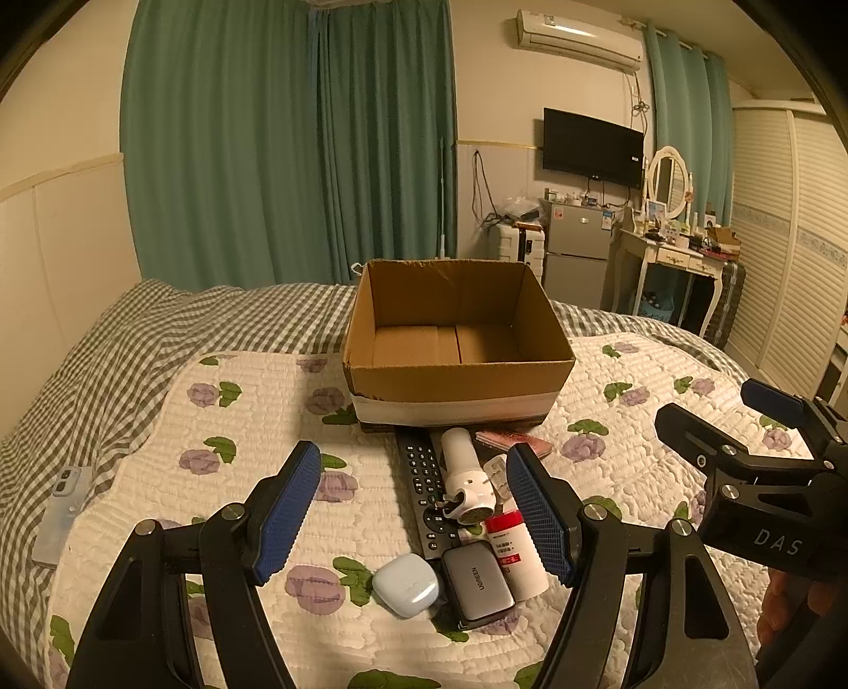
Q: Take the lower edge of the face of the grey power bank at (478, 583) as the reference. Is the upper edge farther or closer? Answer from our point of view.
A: Farther.
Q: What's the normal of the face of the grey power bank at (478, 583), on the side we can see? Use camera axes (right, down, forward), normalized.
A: x=-0.05, y=-0.86, z=-0.51
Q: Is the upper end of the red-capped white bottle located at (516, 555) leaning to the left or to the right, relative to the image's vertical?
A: To the left.
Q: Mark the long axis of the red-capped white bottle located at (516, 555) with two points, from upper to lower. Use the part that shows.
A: (500, 512) and (530, 598)
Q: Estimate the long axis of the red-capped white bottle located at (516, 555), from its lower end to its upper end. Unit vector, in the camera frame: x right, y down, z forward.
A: x=-0.30, y=-0.79, z=0.54
